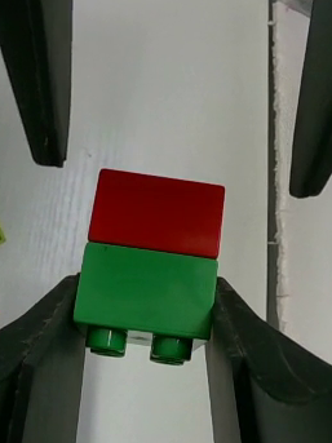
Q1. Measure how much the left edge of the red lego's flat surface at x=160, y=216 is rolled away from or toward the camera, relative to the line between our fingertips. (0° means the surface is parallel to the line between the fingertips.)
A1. 5° toward the camera.

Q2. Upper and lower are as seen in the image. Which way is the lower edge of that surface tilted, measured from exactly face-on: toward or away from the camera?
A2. Toward the camera.

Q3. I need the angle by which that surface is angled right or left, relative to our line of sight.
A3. 4° right.

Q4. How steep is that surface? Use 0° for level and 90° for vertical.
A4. 28°.

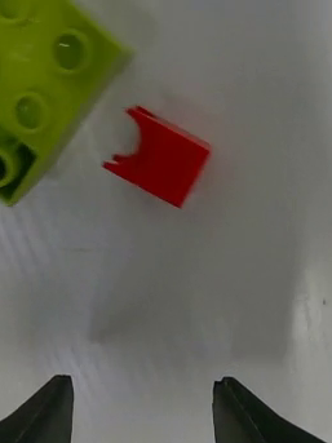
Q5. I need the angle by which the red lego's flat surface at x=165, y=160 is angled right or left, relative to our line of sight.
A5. 4° left.

